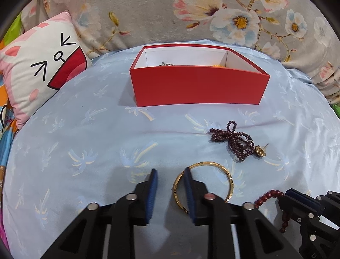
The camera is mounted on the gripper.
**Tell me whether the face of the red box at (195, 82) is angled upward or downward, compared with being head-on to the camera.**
down

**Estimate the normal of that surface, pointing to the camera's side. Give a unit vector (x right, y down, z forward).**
(0.06, 0.74, -0.67)

